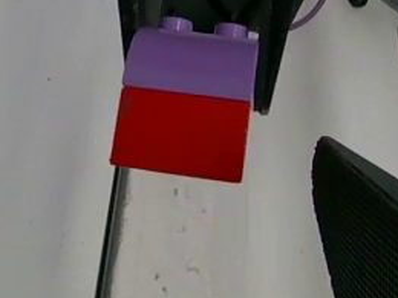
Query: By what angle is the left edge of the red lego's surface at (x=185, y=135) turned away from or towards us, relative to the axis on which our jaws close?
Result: away by 8 deg
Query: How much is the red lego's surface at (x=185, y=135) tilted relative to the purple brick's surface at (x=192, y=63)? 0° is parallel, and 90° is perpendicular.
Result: 33 deg
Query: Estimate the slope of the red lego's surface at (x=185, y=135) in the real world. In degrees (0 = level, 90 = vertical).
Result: 52 deg
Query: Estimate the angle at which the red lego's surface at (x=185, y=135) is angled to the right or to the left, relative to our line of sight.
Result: left by 7 deg
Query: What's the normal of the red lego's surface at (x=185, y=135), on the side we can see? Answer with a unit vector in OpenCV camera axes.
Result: [-0.09, 0.01, -1.00]
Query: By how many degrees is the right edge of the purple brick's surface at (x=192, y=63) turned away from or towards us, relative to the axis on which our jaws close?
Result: towards by 2 deg
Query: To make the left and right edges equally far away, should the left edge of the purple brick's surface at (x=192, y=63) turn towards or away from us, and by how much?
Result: turn it towards us by 1 deg
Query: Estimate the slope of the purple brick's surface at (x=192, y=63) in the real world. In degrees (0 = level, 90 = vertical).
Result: 39 deg
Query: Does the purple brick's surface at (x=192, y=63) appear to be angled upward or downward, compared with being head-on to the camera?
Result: up
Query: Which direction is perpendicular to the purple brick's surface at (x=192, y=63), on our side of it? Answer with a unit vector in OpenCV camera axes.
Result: [0.00, -0.53, -0.85]
